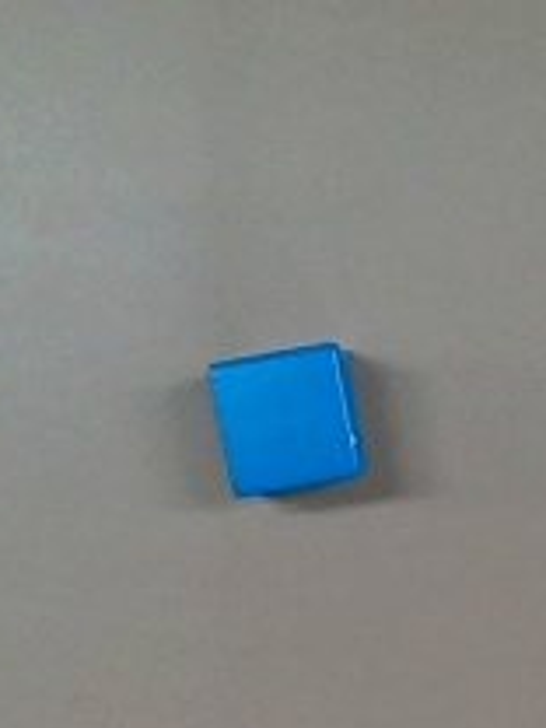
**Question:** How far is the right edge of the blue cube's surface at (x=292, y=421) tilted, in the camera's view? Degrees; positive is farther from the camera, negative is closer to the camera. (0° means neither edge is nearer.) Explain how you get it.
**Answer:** Normal (right, down, forward): [-0.15, -0.04, -0.99]
Result: -8

